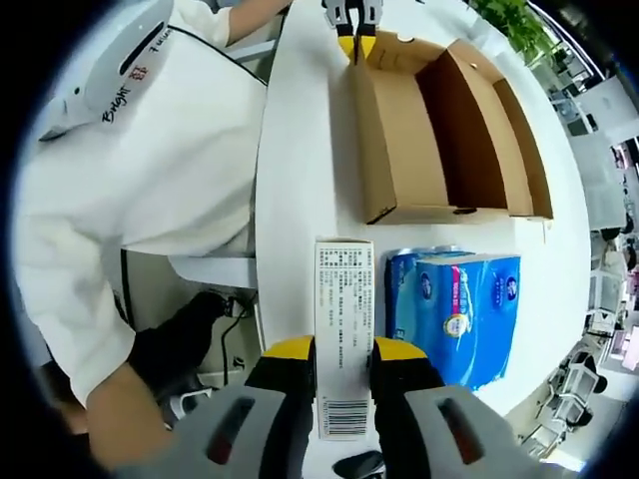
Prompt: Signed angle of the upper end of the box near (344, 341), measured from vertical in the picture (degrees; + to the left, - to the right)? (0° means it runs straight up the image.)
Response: 1

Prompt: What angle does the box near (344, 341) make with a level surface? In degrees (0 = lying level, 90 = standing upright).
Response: 8 degrees.

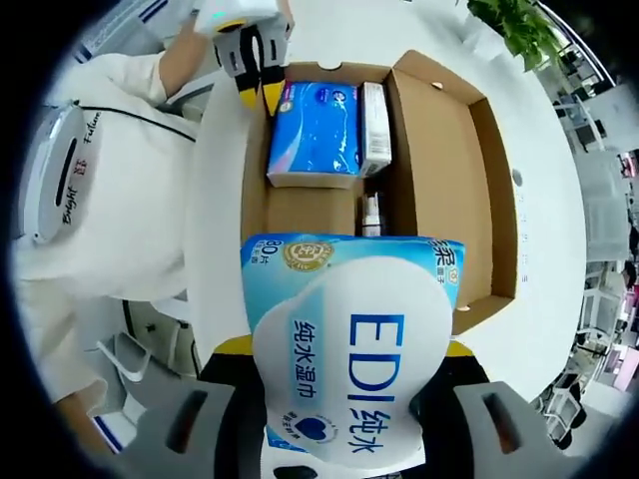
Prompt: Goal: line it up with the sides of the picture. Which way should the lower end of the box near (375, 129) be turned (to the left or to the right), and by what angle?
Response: Turn it left by 3 degrees.

